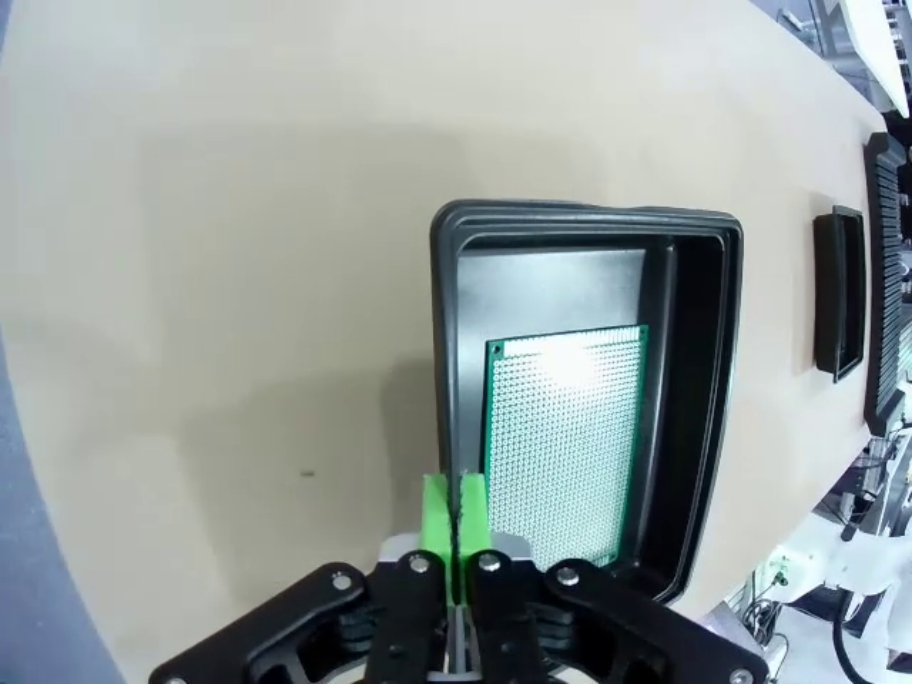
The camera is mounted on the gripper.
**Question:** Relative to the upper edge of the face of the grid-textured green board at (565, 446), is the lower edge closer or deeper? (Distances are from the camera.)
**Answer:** Deeper.

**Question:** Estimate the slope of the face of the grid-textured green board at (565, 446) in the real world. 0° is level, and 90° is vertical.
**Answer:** 9 degrees.

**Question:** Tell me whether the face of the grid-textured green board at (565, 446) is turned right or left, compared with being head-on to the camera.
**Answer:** Right.

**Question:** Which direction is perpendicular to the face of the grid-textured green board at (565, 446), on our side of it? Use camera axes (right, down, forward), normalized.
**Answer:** x=0.44, y=0.25, z=-0.86

